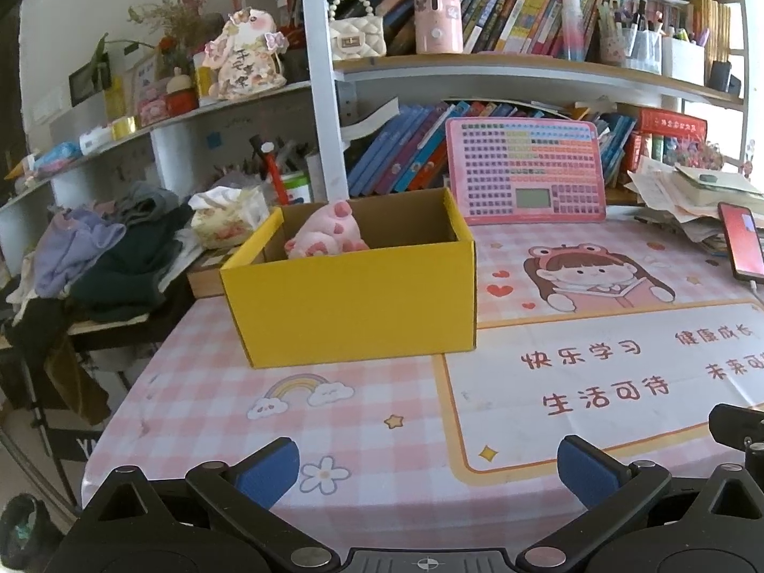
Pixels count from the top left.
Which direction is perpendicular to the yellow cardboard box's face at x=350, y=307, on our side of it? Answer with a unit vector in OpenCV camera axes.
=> x=-0.03, y=0.45, z=-0.89
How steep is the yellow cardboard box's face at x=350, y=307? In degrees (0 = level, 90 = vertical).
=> 90°
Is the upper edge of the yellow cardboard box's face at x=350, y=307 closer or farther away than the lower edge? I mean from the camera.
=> Closer
